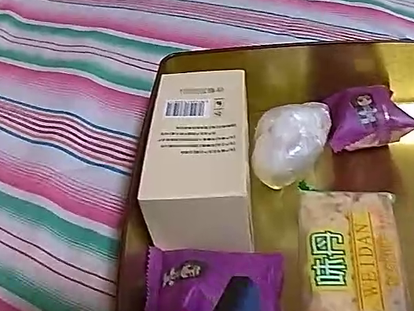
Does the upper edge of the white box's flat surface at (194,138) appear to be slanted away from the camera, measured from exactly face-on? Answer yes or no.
Yes.
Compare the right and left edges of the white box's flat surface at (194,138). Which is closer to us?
Right.
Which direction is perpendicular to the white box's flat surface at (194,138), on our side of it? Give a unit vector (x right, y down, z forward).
[-0.11, -0.72, -0.69]
